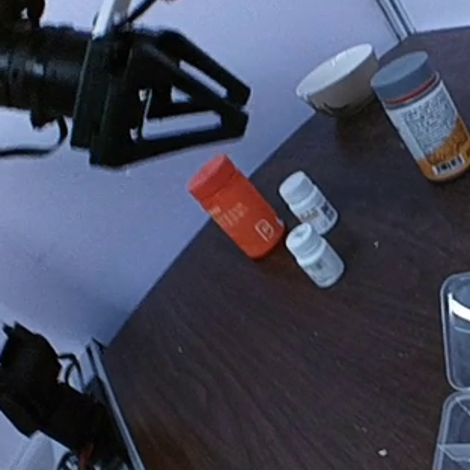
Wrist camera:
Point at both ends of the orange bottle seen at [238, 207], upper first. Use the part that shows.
[202, 167] and [273, 246]
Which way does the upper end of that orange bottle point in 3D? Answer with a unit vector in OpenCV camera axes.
(-0.66, -0.67, -0.34)
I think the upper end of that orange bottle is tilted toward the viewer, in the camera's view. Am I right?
yes
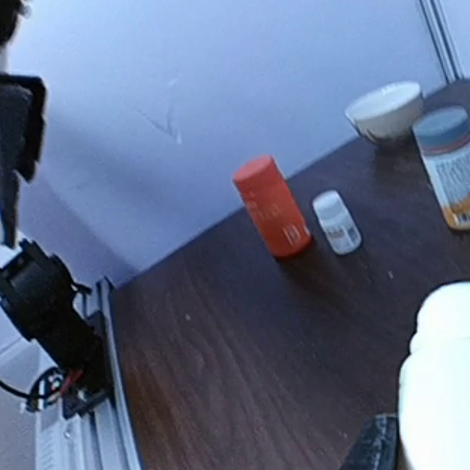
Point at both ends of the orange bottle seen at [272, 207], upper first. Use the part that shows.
[249, 161] and [296, 253]
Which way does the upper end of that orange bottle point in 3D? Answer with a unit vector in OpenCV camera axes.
(-0.46, -0.81, -0.36)
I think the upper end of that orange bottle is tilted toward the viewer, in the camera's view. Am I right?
yes
